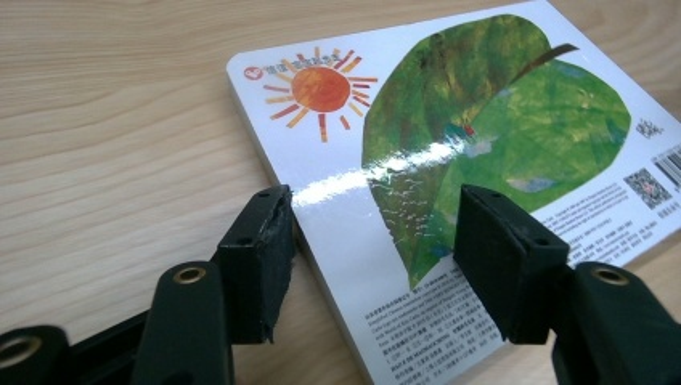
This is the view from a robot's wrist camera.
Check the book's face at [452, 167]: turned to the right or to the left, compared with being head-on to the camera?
To the right
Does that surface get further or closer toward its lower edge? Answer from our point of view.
Closer
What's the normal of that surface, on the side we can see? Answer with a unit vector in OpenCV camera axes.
x=0.17, y=-0.45, z=-0.88
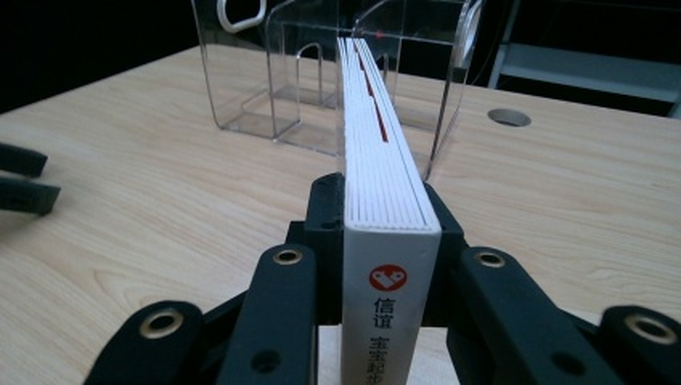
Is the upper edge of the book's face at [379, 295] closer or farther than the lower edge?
Closer
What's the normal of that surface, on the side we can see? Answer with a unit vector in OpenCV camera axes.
x=0.00, y=0.46, z=-0.89
